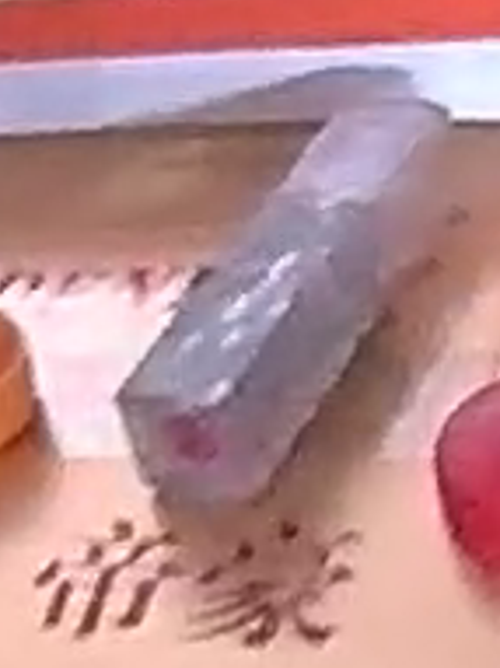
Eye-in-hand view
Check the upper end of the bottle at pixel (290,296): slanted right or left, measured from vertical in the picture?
right

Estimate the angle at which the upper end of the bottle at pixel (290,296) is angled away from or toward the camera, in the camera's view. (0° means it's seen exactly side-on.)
away by 38°

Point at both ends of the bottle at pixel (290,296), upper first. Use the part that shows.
(425,101) and (158,493)

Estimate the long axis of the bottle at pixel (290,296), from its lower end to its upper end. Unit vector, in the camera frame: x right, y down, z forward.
(0.45, -0.66, 0.59)

